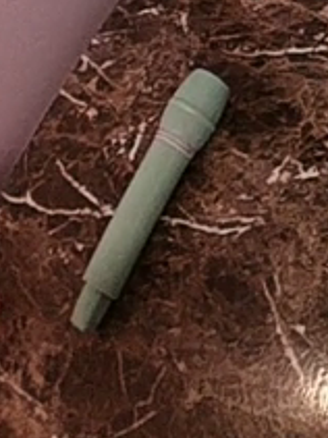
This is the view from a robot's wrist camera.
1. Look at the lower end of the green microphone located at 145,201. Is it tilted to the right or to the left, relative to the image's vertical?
To the left
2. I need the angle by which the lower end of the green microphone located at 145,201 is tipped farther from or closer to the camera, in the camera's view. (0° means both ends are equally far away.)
Closer to the camera by 5 deg
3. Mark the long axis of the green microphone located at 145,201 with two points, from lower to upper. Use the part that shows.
82,331 and 214,75
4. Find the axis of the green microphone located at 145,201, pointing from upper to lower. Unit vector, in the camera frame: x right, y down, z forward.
x=-0.49, y=0.87, z=-0.07
